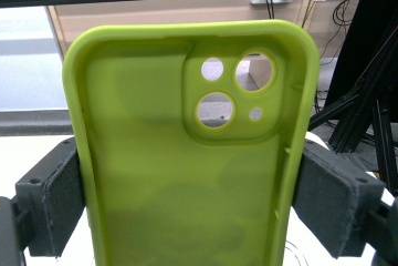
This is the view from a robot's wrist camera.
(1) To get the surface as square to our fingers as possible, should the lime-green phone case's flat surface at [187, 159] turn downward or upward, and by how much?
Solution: Turn it 1 degree upward
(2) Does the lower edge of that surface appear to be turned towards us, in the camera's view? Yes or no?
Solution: No
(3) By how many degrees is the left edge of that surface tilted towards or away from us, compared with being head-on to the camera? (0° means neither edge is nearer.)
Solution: 6 degrees towards us
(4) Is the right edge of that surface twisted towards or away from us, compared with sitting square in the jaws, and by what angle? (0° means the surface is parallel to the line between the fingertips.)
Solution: 0 degrees
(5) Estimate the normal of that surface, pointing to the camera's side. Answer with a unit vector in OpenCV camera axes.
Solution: x=0.14, y=0.33, z=-0.93
